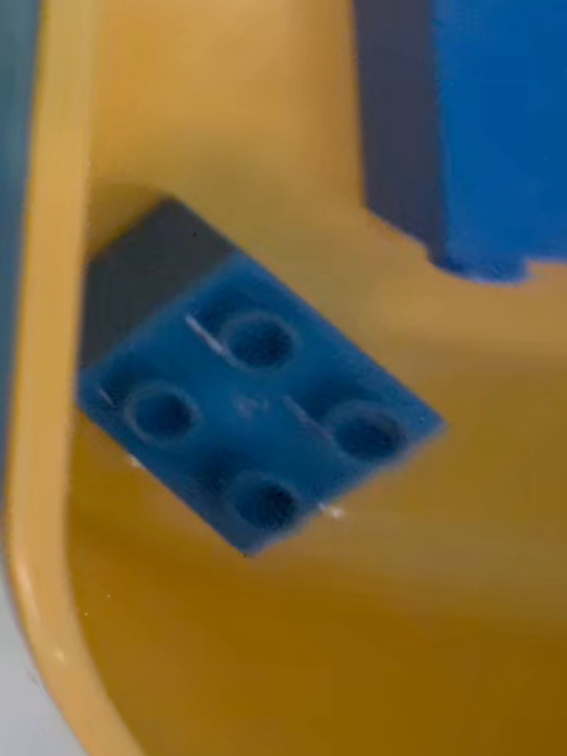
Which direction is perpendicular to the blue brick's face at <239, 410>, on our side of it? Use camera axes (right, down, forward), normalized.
(0.38, 0.38, -0.85)
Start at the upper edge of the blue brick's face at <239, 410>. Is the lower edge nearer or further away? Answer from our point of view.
further away
